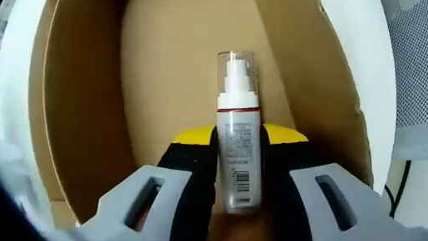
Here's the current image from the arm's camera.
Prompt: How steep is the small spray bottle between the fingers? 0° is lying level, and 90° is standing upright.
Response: 6 degrees

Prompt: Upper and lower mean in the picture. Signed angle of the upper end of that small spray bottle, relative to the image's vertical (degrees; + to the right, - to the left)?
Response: -2

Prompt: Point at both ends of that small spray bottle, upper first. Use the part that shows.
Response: (235, 51) and (242, 213)

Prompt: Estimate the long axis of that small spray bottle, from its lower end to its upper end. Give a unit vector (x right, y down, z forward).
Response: (0.00, -1.00, 0.03)

